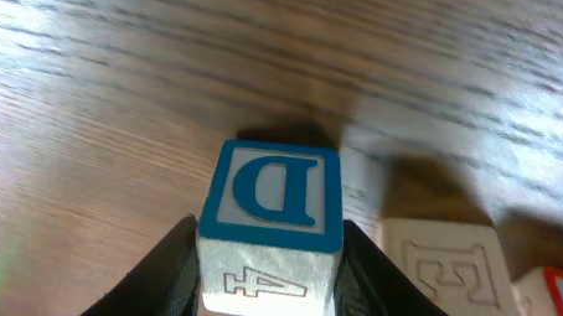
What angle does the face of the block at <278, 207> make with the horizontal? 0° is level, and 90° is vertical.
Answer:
89°
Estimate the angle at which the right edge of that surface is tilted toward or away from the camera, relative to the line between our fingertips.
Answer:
away by 1°
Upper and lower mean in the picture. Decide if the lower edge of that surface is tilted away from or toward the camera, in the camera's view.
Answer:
toward
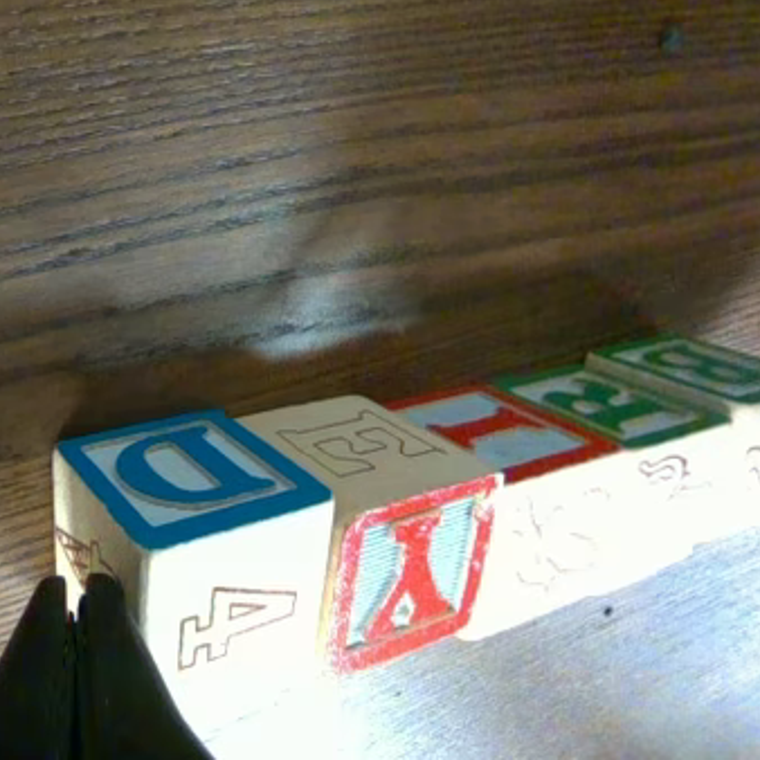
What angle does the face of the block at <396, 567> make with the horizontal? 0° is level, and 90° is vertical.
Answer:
2°
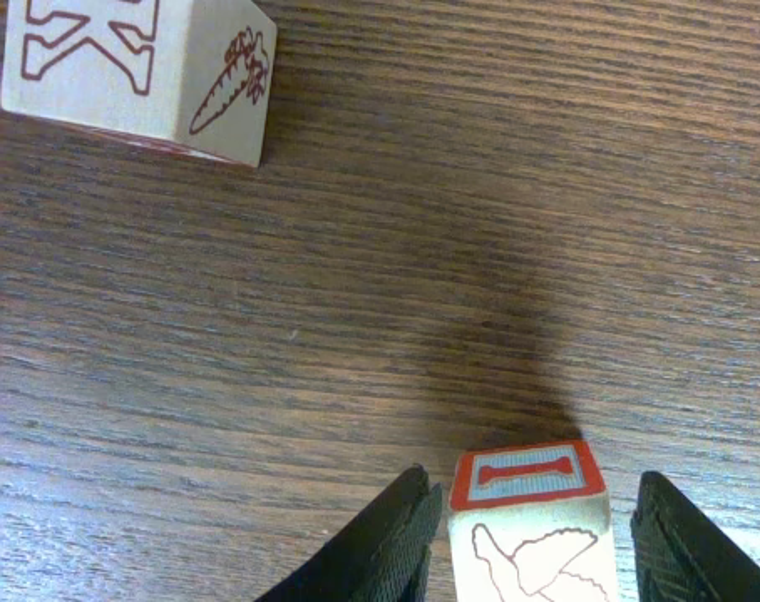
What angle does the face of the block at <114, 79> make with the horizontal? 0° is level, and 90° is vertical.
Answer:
4°
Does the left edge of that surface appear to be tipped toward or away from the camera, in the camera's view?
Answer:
away
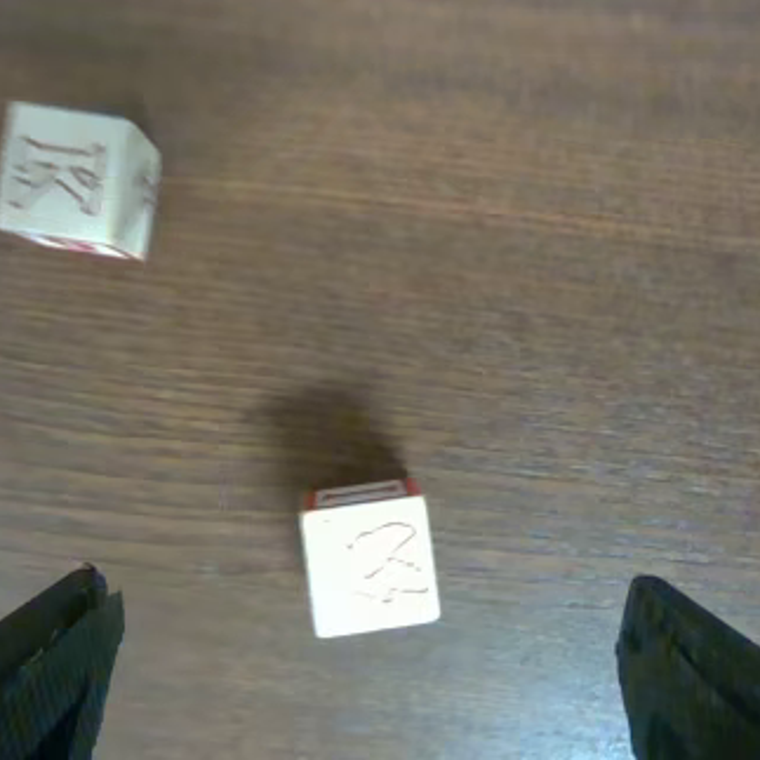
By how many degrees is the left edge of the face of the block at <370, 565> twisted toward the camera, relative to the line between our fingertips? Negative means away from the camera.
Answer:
3
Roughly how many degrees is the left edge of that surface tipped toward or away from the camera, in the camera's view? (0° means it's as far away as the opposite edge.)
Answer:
toward by 3°
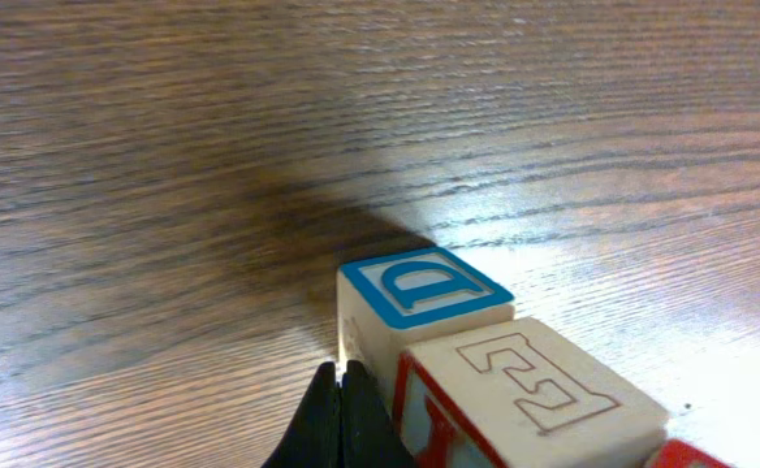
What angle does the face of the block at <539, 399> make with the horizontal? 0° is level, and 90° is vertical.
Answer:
87°
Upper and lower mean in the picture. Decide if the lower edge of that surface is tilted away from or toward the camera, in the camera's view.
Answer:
toward
